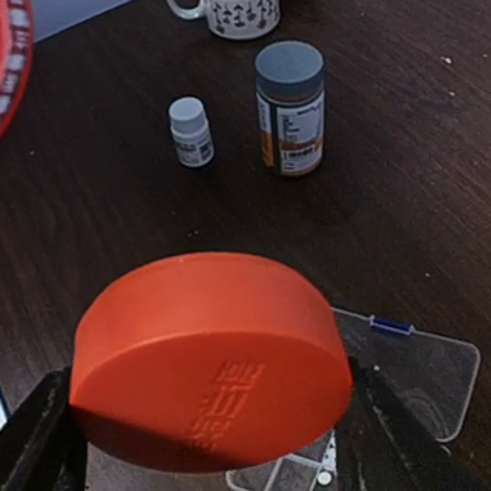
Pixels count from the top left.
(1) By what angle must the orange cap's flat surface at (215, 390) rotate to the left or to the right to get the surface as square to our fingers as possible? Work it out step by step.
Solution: Normal (right, down, forward): (0.16, 0.57, -0.80)
Fingers: (-0.07, -0.61, 0.79)
Result: Turn it 5 degrees to the left.
